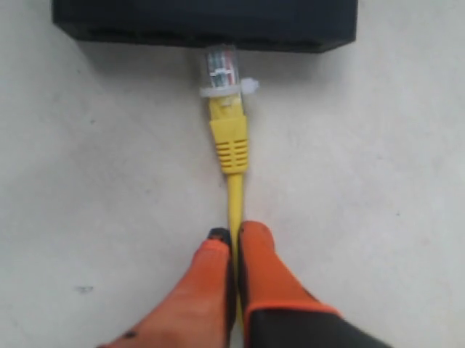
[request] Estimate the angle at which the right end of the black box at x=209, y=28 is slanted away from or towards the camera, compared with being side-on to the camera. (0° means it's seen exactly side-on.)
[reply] 5 degrees away
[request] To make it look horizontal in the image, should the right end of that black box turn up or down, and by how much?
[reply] Turn it 1 degree up
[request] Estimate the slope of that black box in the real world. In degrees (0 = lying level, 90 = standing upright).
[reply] 4 degrees
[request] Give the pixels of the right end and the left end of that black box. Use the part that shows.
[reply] x=356, y=29 and x=54, y=25
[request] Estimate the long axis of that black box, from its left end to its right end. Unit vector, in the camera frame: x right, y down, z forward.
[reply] (0.99, -0.04, 0.13)
